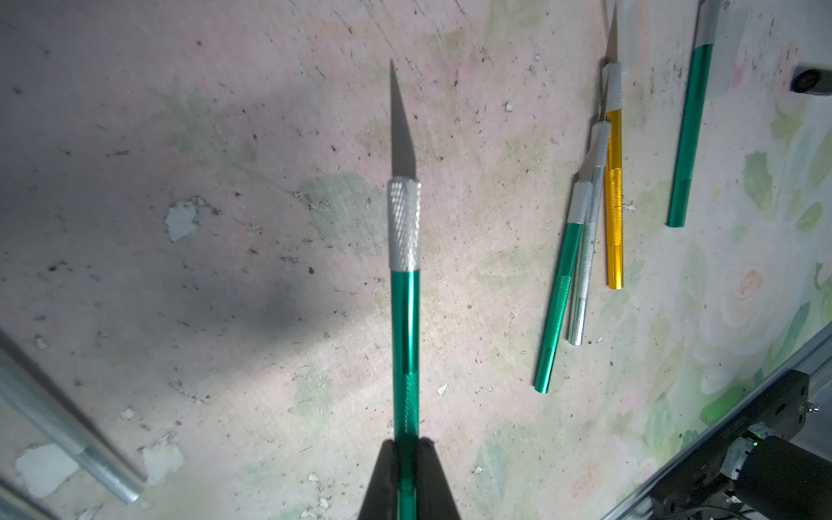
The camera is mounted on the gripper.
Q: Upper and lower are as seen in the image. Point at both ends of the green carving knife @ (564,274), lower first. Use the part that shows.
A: (539,392) and (591,146)
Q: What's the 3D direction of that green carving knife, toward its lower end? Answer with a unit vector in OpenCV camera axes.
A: (-0.12, 0.98, 0.14)
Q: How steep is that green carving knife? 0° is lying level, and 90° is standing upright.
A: 0°.
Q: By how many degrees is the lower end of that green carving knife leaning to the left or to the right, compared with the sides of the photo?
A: Left by 12°.
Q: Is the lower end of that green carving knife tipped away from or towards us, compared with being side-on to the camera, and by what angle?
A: Away by 7°.
